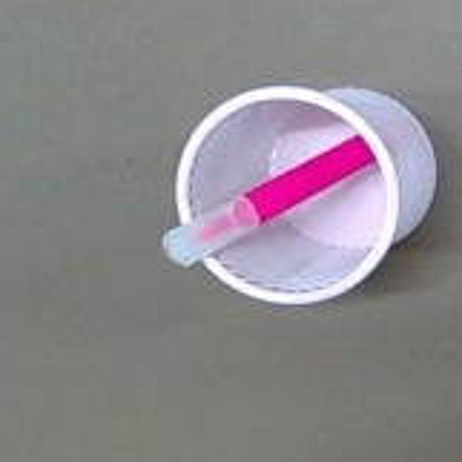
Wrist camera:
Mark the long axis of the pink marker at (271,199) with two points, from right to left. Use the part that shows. (369,146) and (167,254)
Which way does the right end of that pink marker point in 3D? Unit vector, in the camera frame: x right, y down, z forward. (0.81, -0.47, 0.35)
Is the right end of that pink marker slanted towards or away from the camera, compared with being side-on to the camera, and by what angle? away by 23°
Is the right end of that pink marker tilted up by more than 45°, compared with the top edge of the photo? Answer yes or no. no
